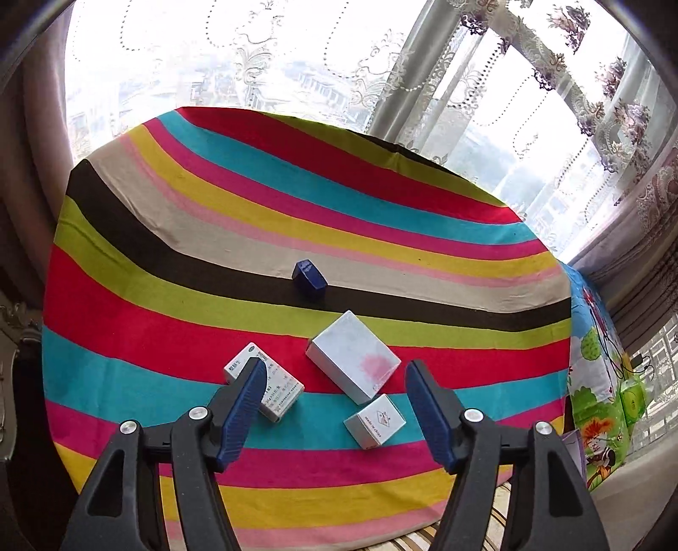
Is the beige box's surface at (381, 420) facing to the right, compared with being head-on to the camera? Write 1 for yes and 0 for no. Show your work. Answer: Normal (right, down, forward): x=0.33, y=-0.62, z=-0.71
Result: 1
